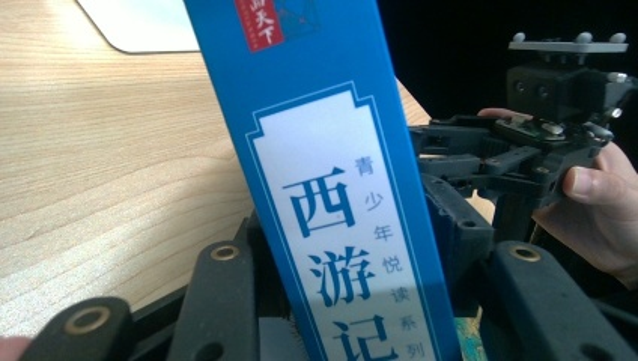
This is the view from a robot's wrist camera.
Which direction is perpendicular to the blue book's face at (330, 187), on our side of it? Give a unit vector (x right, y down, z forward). (-0.11, 0.25, -0.96)
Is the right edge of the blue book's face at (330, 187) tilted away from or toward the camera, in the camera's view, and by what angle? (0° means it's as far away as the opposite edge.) 4° toward.
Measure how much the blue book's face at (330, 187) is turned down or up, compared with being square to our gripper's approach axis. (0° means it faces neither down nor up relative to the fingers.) 3° up.
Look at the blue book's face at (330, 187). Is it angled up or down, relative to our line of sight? Down.
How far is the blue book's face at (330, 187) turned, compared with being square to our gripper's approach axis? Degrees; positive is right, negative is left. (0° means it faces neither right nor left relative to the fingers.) -6
